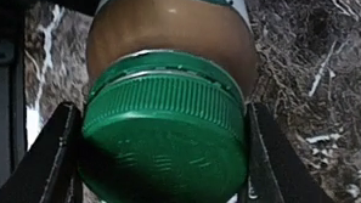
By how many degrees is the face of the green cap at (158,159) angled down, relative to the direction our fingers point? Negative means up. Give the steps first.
Normal (right, down, forward): x=-0.05, y=0.58, z=-0.81
Fingers: x=-0.03, y=-0.78, z=0.62
Result: -16
